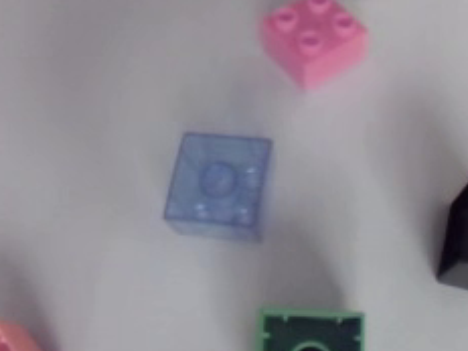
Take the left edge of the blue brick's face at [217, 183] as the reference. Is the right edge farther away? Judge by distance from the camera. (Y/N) N
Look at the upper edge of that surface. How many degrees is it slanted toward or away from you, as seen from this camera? away from me by 24°
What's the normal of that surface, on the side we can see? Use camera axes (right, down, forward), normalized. (-0.14, -0.42, -0.89)
